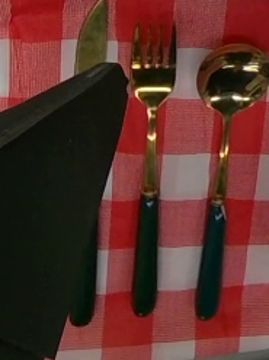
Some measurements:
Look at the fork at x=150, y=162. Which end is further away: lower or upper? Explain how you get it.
Ends: lower x=145, y=315; upper x=155, y=24
Axis, upper to lower (right, down, forward): (0.01, 0.85, 0.53)
Result: The lower end
